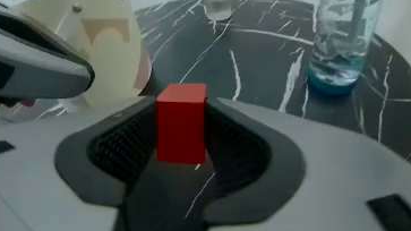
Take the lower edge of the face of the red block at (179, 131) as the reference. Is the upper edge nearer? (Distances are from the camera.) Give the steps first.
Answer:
Normal (right, down, forward): x=0.08, y=0.28, z=-0.96
Result: yes
